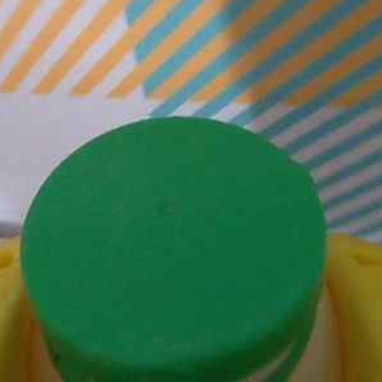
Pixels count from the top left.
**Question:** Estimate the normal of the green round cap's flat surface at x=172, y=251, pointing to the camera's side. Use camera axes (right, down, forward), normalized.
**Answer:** [-0.01, -0.62, -0.78]

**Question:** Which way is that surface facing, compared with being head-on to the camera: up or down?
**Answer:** Up.

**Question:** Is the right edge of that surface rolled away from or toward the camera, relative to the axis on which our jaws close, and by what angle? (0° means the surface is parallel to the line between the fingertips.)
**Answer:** 1° toward the camera.

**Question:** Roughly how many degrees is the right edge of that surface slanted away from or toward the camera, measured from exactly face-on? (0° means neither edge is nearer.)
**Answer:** 2° toward the camera.

